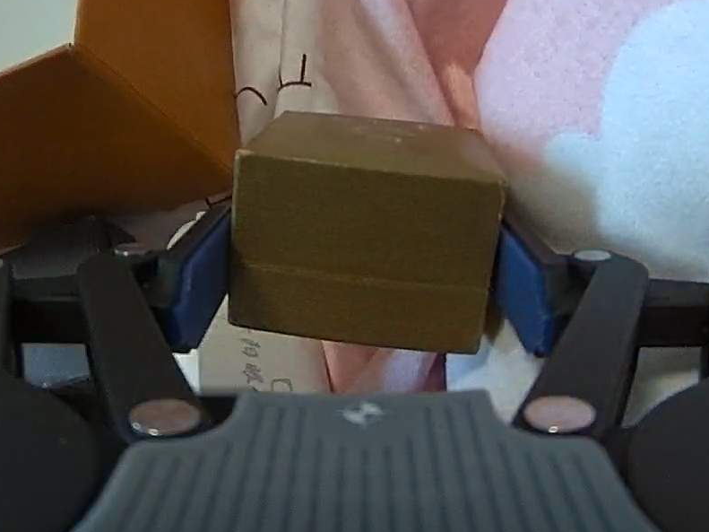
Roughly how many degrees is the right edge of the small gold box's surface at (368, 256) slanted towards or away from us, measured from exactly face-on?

7° towards.

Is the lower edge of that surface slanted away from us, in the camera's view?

Yes.

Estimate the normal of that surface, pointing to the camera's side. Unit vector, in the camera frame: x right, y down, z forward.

[-0.14, 0.39, -0.91]

